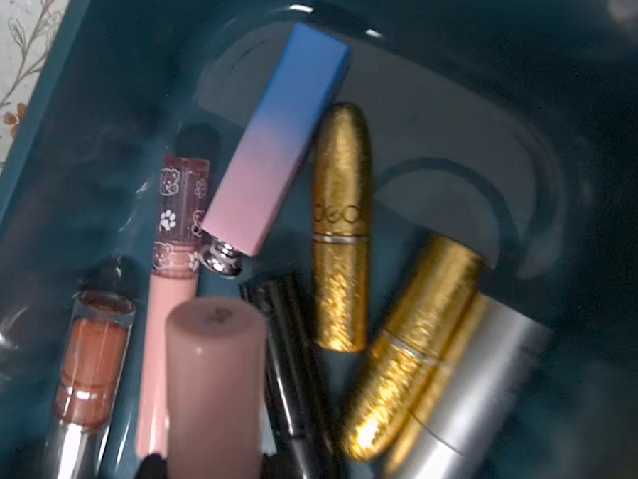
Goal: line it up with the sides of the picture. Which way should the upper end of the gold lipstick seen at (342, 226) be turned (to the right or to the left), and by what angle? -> 0 deg
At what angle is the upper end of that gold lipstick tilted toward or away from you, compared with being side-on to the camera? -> toward me by 5 deg
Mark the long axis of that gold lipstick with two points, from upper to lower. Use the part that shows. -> (343, 103) and (341, 351)
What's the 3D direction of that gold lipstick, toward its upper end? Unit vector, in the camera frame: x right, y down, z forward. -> x=0.01, y=-0.99, z=-0.11
